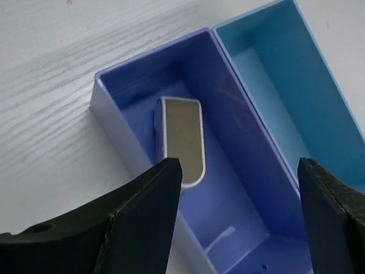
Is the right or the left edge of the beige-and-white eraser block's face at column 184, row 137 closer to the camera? Left
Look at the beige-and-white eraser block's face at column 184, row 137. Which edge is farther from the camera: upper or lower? Upper
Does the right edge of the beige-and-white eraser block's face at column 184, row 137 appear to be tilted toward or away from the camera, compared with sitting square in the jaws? Away
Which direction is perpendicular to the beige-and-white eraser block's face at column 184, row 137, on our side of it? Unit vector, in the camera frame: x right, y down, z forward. [0.31, -0.33, -0.89]
